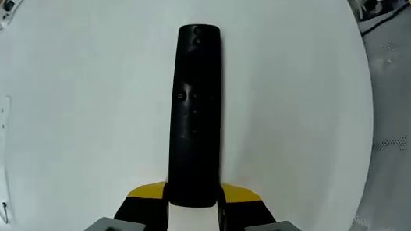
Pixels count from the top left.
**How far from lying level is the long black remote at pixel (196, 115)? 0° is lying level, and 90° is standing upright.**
1°.

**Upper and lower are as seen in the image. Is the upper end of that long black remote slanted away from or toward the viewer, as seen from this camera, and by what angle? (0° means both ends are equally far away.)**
7° away.

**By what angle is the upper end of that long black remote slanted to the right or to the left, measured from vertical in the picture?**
3° right.

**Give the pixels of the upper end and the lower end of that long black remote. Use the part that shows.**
(200, 24) and (191, 206)

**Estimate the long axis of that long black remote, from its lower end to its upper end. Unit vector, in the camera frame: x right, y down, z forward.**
[0.04, -0.99, 0.10]

